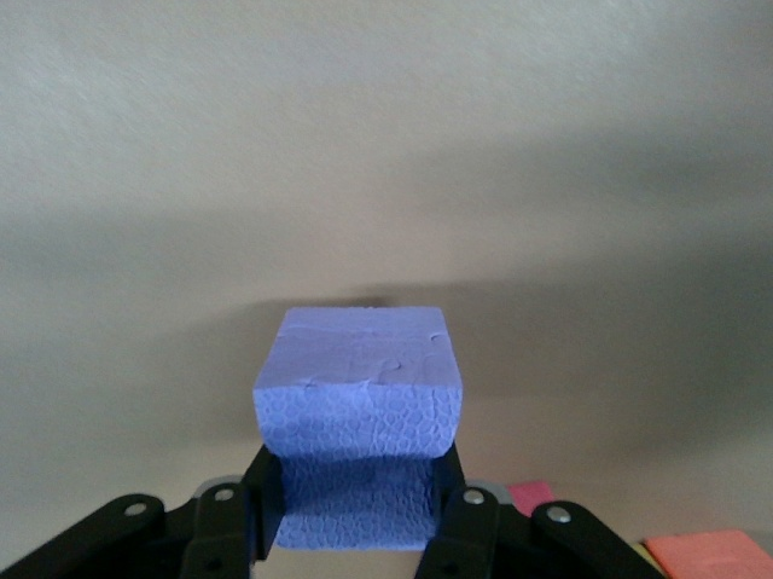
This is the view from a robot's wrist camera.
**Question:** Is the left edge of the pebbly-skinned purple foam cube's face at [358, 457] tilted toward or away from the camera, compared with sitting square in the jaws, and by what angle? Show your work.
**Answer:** Normal (right, down, forward): x=0.01, y=0.28, z=-0.96
Line between the fingertips: x=1.00, y=-0.02, z=-0.01
Result: 1 degree toward

